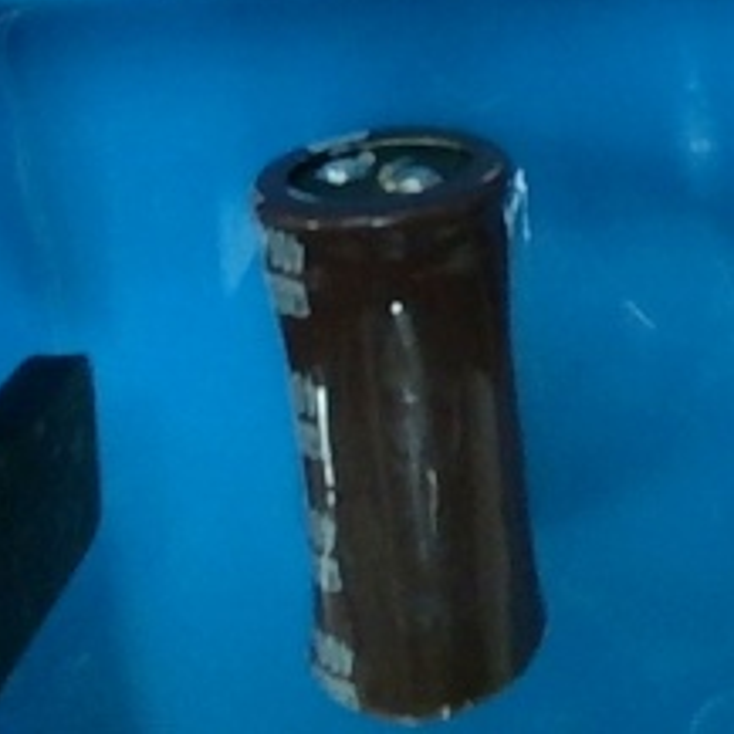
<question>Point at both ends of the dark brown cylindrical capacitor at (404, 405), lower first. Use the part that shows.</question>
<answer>(425, 719) and (386, 129)</answer>
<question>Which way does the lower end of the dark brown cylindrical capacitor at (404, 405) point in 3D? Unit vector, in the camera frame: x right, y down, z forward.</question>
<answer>(0.08, 0.88, 0.46)</answer>
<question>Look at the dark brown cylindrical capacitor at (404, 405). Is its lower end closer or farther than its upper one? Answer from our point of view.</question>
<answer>Farther</answer>
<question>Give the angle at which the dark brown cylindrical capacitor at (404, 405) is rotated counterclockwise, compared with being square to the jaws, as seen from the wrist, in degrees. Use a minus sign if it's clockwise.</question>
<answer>1</answer>
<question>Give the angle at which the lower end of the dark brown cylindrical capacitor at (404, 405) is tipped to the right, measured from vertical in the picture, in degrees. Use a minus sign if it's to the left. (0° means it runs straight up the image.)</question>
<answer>4</answer>
